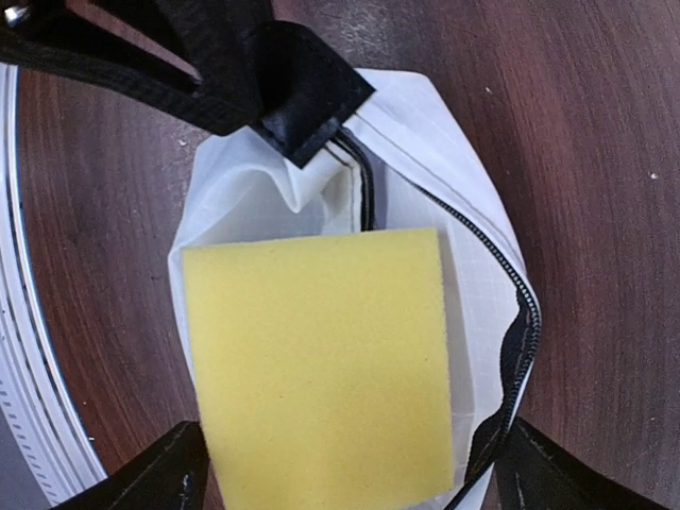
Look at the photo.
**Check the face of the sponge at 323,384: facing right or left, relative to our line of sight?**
right

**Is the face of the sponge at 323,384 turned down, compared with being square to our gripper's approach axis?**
no

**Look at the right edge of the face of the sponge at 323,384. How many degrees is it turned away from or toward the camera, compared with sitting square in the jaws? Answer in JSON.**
{"direction": "away", "degrees": 15}

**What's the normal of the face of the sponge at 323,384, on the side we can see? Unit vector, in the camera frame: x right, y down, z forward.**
x=0.23, y=-0.06, z=-0.97

